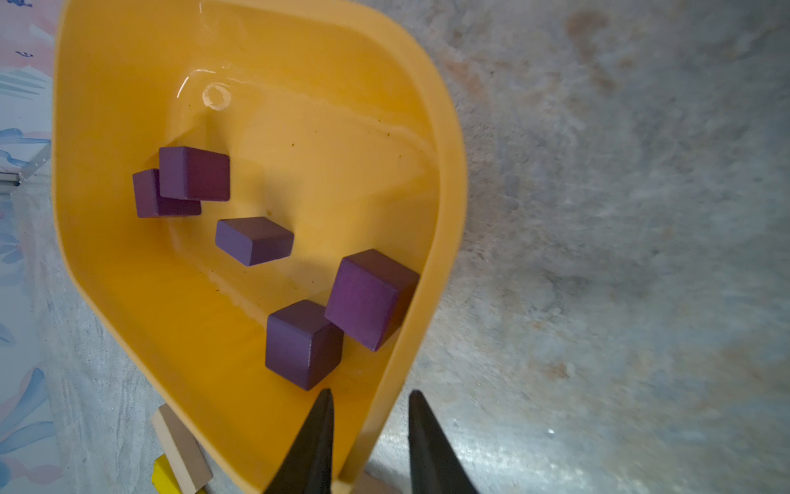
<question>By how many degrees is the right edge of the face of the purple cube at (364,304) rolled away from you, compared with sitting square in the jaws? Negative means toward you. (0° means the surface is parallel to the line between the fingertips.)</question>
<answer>-15</answer>
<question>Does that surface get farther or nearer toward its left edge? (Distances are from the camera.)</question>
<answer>Farther</answer>
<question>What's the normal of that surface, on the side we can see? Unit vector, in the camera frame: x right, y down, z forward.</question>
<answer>[-0.20, 0.06, -0.98]</answer>
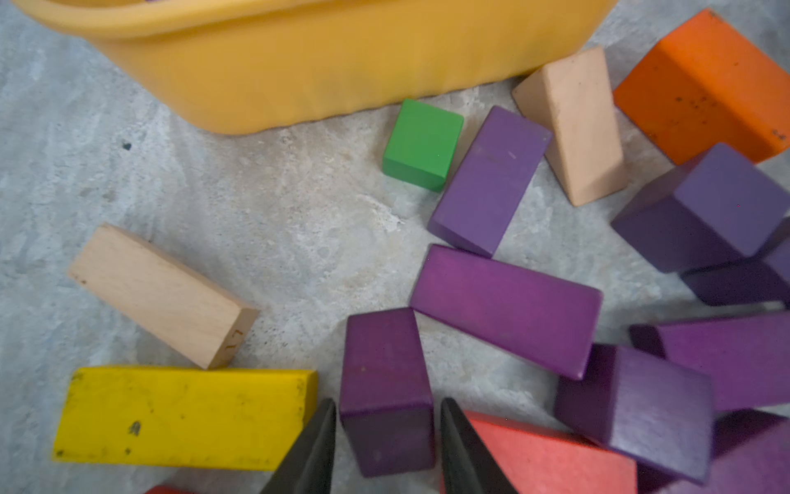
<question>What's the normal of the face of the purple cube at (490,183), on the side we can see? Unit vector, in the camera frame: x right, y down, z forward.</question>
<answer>[0.01, -0.22, -0.97]</answer>
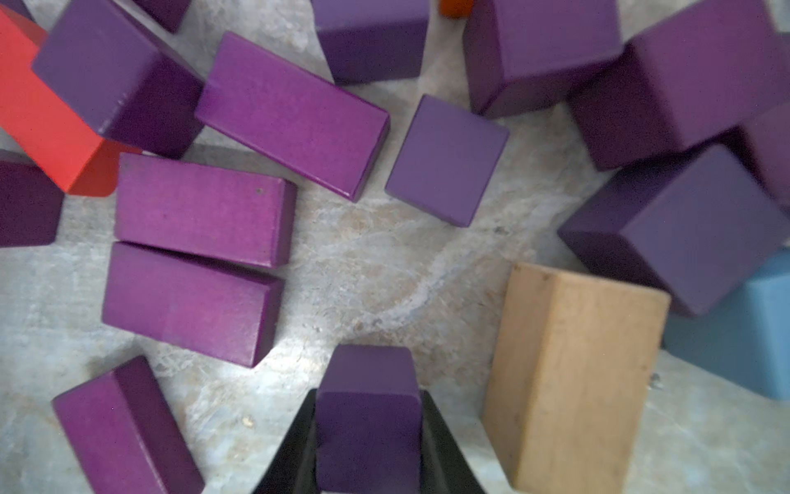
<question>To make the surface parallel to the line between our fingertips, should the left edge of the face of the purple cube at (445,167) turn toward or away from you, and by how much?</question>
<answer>Turn it toward me by 5 degrees</answer>
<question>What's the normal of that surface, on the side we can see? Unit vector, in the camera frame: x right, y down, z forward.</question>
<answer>[-0.03, 0.09, -1.00]</answer>
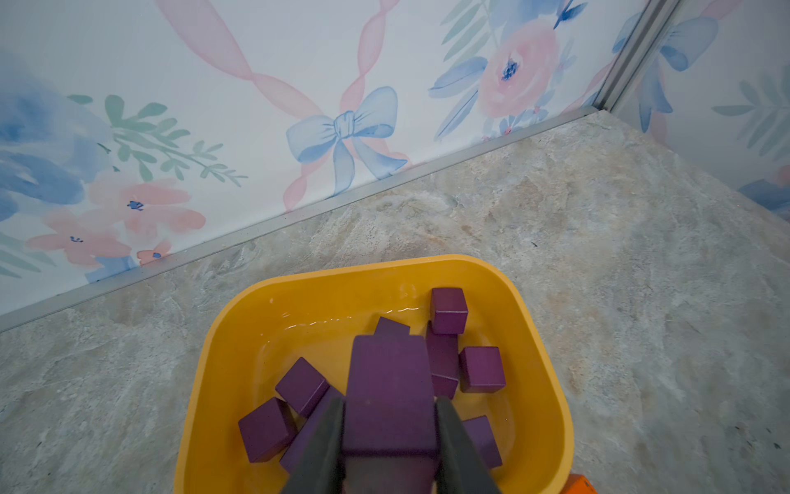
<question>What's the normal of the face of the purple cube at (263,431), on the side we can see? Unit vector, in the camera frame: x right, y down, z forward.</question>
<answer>[-0.01, -0.52, -0.85]</answer>
